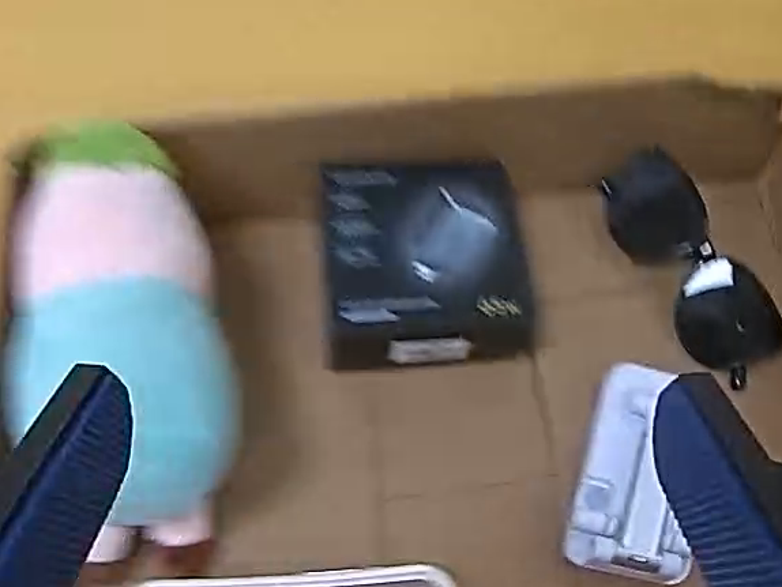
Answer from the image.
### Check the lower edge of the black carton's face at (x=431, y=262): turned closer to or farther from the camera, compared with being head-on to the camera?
closer

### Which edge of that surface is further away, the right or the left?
right

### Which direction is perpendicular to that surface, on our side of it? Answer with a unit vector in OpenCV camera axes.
(0.12, -0.43, -0.89)

